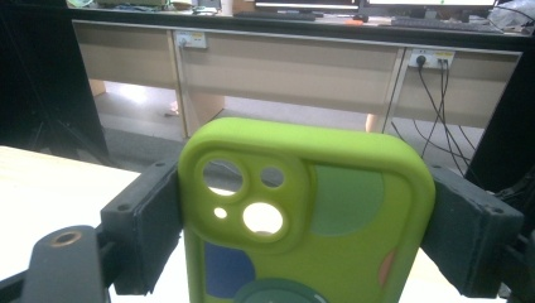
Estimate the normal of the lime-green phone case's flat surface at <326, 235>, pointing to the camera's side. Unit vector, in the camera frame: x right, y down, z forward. x=-0.12, y=0.30, z=-0.95
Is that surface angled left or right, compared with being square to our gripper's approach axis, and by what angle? 7° left
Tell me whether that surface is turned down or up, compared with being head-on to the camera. down
